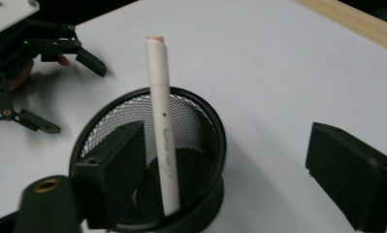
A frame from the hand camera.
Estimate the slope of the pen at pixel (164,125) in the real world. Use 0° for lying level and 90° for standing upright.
49 deg.

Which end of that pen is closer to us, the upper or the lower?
The upper end.

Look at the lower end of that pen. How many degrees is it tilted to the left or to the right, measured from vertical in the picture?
6 deg to the right.

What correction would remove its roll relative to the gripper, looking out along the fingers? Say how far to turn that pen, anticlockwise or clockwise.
Turn it 3 deg clockwise.

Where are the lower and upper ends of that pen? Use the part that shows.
(173,214) and (155,37)

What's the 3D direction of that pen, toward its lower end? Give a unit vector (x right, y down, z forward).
x=0.06, y=0.96, z=0.27

